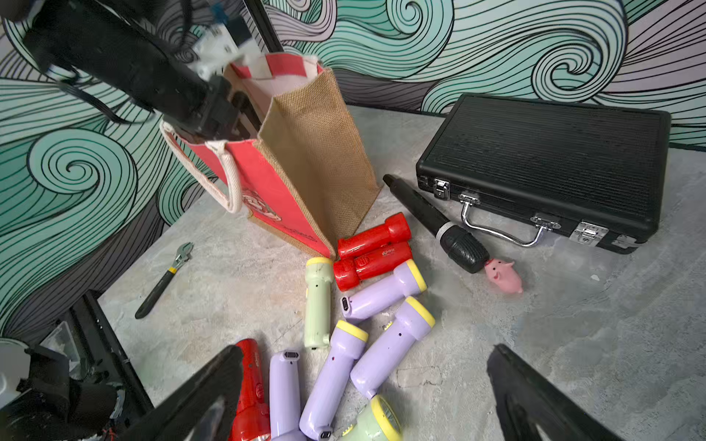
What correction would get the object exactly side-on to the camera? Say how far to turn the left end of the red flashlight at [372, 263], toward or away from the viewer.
Turn it toward the viewer by 6°
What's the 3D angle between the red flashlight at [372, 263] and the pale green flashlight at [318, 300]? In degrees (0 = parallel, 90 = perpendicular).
76°
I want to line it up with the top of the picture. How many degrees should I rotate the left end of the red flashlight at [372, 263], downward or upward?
Turn it up by 23°
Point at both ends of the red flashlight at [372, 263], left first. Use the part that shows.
[335, 279] and [409, 247]
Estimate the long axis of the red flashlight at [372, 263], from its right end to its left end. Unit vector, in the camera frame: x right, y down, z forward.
x=-0.91, y=0.39, z=0.12
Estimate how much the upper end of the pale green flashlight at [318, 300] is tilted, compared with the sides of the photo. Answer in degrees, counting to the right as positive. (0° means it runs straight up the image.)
2
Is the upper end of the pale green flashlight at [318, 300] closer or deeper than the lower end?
Deeper
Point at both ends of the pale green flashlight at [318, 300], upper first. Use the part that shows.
[319, 257] and [316, 348]
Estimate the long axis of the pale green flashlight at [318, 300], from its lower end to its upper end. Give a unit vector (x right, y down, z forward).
x=-0.04, y=-0.86, z=0.50
